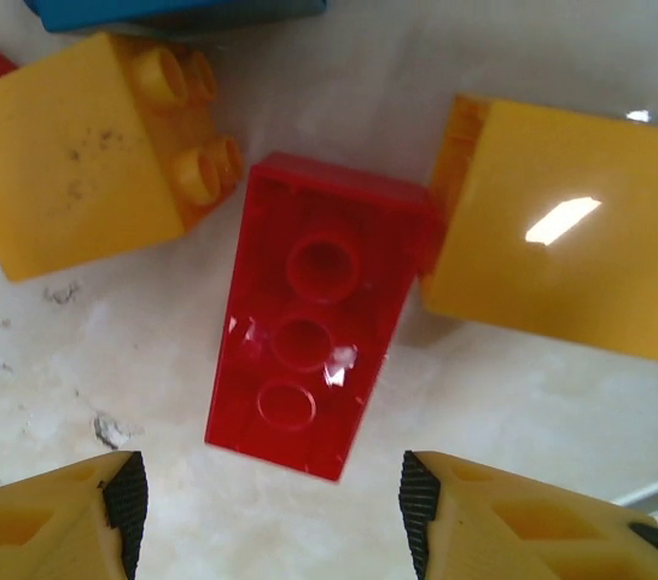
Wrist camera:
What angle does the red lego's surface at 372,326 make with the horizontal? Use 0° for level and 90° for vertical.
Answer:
2°.
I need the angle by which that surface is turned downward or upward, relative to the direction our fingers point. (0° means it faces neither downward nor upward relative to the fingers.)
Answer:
1° downward.
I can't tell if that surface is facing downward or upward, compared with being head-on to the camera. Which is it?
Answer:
Downward.
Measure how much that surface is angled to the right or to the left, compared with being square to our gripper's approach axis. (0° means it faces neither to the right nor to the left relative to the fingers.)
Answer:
13° to the left.
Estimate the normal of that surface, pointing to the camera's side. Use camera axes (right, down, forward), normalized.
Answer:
(-0.11, 0.43, -0.90)
